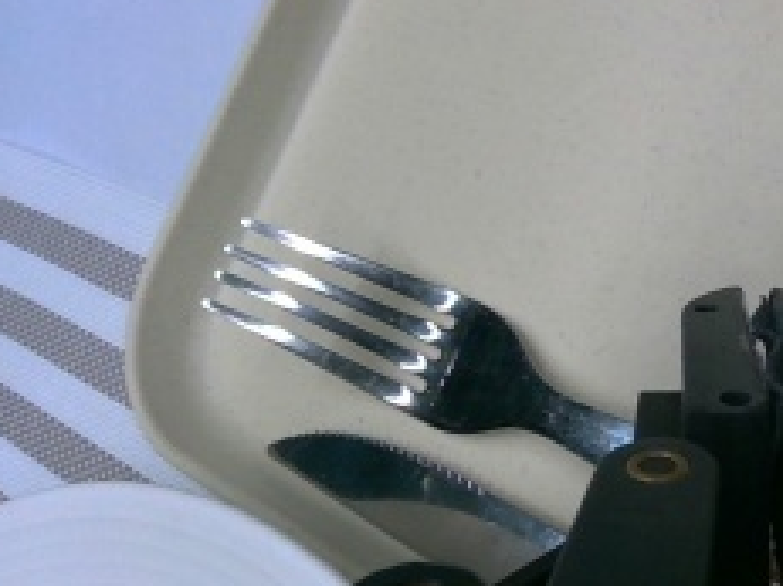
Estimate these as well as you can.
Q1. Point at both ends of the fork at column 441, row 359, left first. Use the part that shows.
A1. column 219, row 255 and column 627, row 447

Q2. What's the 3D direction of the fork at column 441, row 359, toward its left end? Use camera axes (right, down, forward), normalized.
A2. x=-0.60, y=-0.27, z=0.75

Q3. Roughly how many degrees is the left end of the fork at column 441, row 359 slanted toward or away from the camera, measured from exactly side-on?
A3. Away from the camera by 48 deg

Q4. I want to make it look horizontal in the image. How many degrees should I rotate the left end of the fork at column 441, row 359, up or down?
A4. Turn it down by 25 deg

